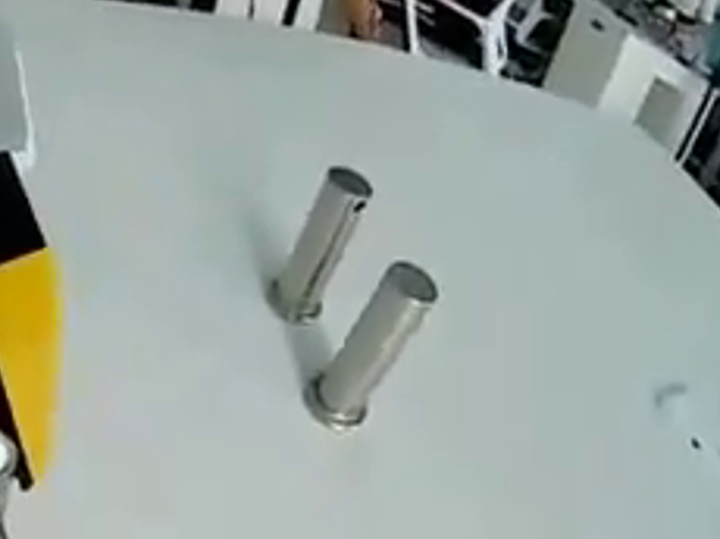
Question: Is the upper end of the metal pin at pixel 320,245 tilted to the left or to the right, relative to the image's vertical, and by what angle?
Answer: 25 deg to the right

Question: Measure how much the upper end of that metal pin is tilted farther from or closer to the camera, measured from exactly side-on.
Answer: 30 deg closer to the camera

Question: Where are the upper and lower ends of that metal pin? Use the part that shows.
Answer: 354,171 and 284,318

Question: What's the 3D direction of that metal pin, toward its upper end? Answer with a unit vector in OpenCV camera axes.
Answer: (0.43, -0.76, -0.50)

